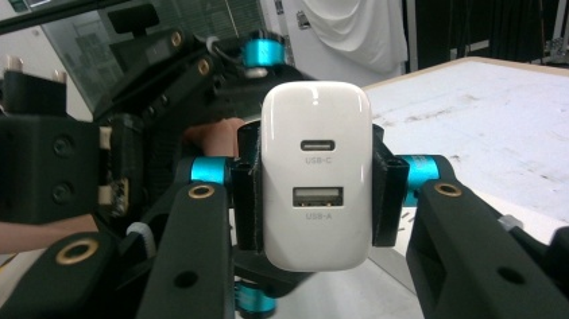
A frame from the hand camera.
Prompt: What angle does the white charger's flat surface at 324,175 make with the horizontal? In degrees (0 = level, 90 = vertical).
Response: 66°

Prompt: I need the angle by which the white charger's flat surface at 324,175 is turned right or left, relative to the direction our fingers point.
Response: 1° left

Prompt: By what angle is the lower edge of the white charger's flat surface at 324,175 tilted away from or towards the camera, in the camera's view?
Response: 5° away

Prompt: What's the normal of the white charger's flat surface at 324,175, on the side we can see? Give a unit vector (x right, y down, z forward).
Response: x=-0.01, y=0.04, z=-1.00

